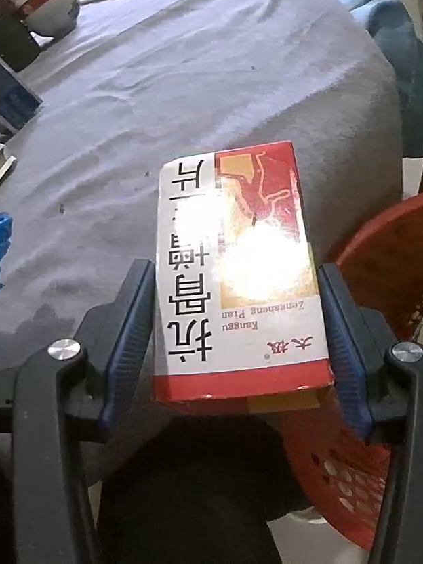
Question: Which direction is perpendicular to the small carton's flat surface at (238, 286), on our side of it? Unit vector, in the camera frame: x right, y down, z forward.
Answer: x=-0.23, y=-0.38, z=-0.90

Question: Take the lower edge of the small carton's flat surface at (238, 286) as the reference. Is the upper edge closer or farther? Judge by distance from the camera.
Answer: Farther

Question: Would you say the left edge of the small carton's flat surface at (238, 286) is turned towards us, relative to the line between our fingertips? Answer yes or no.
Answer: No

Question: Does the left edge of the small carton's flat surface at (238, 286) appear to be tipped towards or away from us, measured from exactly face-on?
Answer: Away from us

